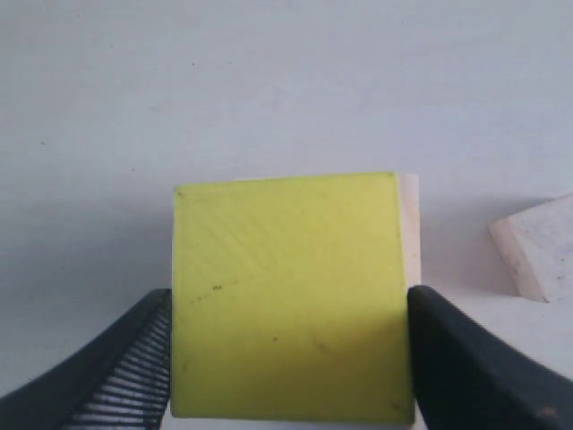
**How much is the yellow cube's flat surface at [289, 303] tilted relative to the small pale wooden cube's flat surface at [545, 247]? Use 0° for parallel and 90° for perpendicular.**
7°

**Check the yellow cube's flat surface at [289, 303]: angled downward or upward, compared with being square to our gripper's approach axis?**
up

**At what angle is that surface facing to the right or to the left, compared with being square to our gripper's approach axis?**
9° left

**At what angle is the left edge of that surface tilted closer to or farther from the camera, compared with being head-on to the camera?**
6° farther

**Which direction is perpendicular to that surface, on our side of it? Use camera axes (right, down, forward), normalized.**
(-0.11, -0.12, -0.99)

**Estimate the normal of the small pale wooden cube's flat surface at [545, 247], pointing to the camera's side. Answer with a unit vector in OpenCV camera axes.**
(-0.24, -0.10, -0.97)

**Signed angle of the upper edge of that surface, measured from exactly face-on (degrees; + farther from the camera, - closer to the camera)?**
2

